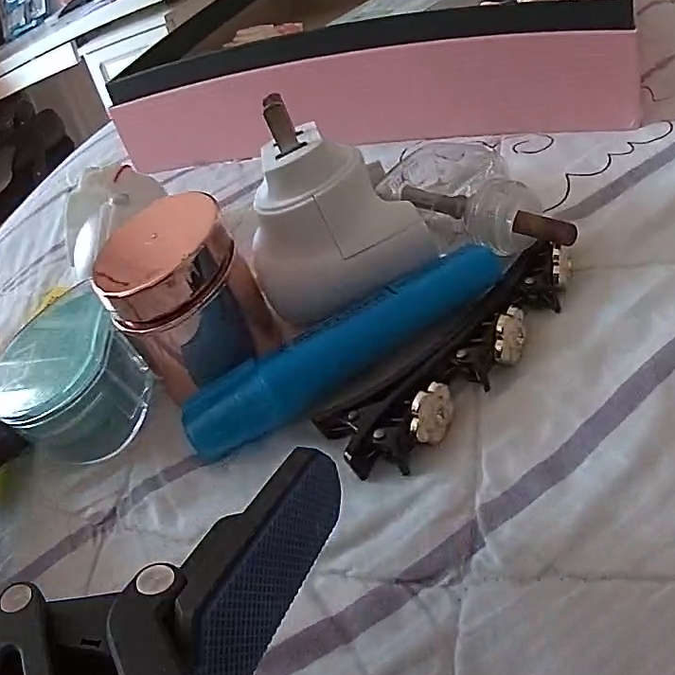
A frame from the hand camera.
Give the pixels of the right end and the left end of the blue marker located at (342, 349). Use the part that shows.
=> (499, 256) and (190, 445)
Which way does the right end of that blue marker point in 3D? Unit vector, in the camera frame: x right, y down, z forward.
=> [0.86, -0.51, 0.00]
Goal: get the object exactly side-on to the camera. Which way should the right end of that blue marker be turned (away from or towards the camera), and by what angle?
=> 0°
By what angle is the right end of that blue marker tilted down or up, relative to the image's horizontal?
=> 31° up
